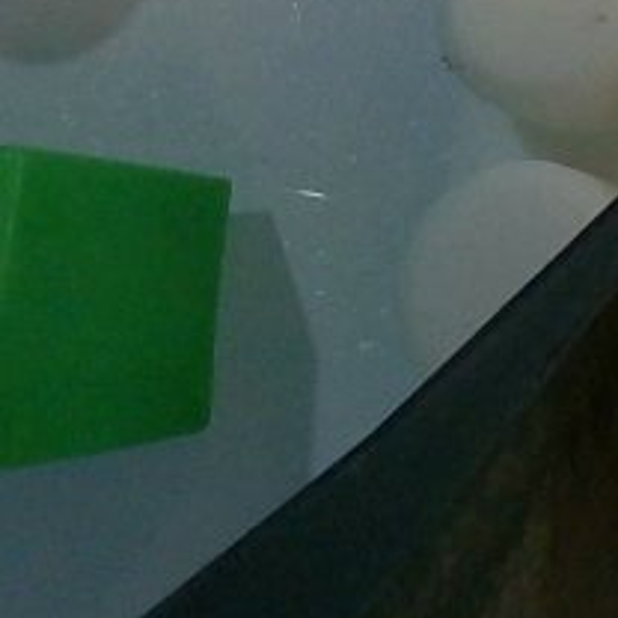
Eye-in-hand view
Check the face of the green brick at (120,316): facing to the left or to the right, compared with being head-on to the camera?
right

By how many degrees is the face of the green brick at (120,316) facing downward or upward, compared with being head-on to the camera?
1° down

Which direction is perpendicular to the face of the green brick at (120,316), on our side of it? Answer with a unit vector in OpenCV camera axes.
[0.90, 0.00, -0.43]

